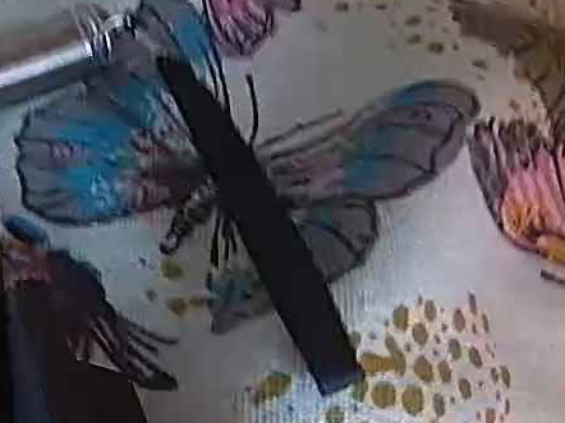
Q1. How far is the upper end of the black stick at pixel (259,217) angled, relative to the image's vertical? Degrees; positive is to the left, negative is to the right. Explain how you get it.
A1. Ends: upper (164,50); lower (345,387)
Result: 28

